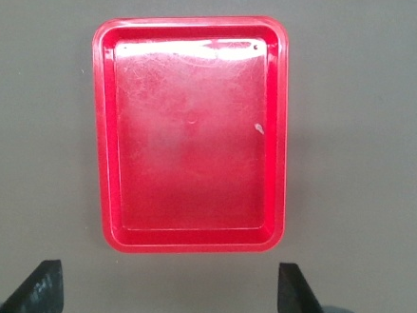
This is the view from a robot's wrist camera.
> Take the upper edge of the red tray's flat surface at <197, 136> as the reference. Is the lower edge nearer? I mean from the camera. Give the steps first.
Normal (right, down, forward): [0.02, 0.20, -0.98]
Result: No.
